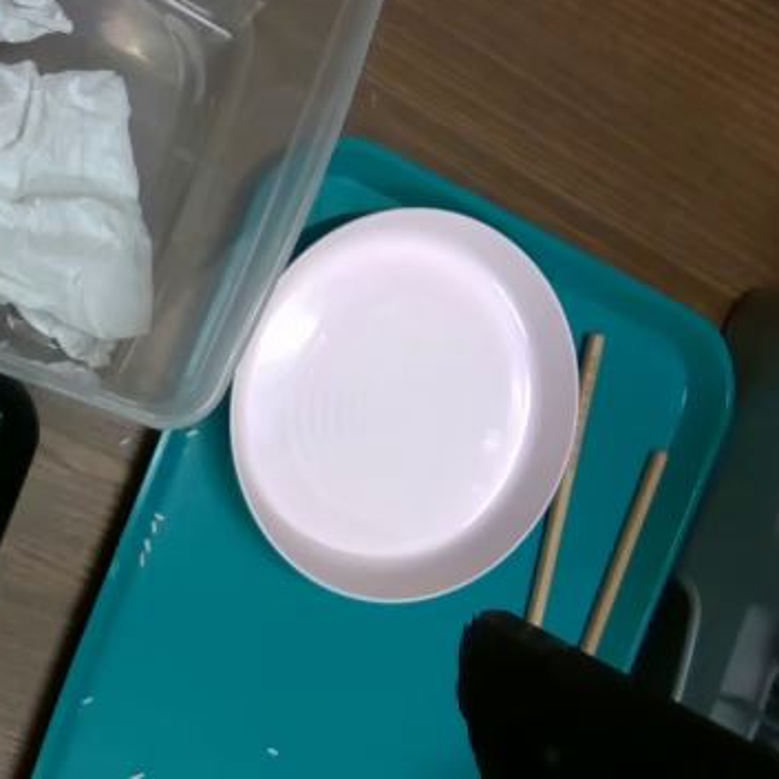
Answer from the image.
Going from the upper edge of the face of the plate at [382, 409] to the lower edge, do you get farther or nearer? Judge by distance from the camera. Farther
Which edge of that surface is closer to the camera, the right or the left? Left
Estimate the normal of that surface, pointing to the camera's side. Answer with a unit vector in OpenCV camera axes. (0.55, 0.10, -0.83)
